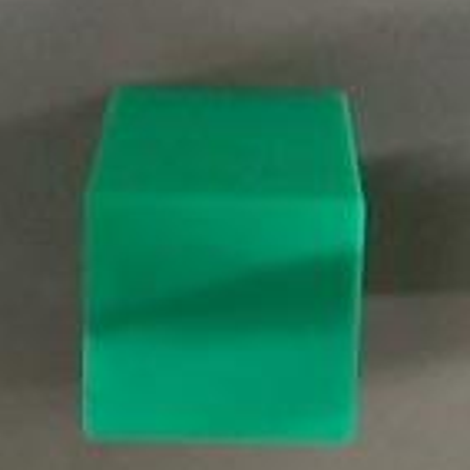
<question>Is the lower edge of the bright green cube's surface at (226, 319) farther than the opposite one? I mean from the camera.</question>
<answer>Yes.</answer>
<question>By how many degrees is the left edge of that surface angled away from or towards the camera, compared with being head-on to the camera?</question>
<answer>3 deg away.</answer>
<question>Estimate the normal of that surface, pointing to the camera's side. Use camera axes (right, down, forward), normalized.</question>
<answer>(-0.04, 0.47, -0.88)</answer>
